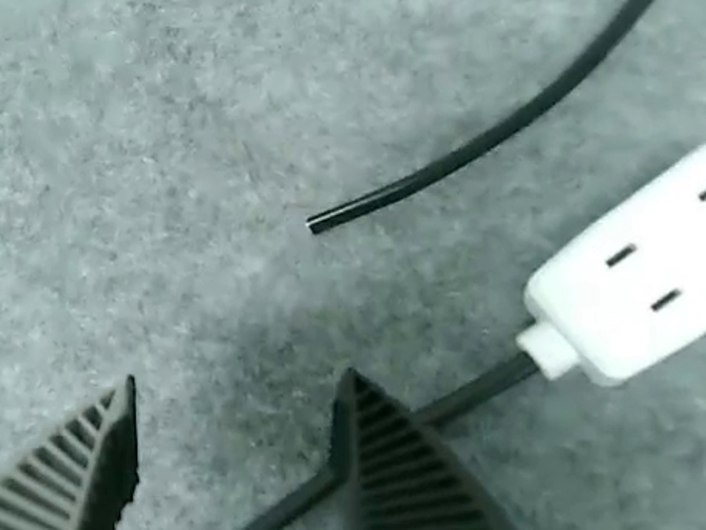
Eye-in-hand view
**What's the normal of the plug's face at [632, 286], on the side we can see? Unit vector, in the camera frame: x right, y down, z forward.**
(-0.21, -0.26, -0.94)

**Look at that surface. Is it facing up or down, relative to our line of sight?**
Up

